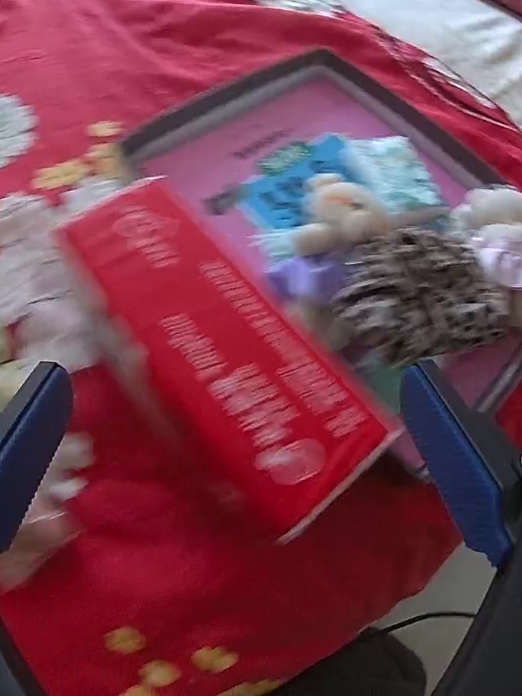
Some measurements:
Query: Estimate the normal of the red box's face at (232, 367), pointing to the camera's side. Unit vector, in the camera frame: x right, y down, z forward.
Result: [0.14, -0.36, -0.92]
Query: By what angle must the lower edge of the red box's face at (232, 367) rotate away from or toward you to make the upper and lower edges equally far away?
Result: turn it away from me by 19°
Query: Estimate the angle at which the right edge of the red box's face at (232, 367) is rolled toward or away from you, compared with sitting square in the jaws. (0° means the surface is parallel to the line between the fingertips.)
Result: away from me by 5°
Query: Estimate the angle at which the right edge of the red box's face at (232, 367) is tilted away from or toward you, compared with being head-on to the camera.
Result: away from me by 5°
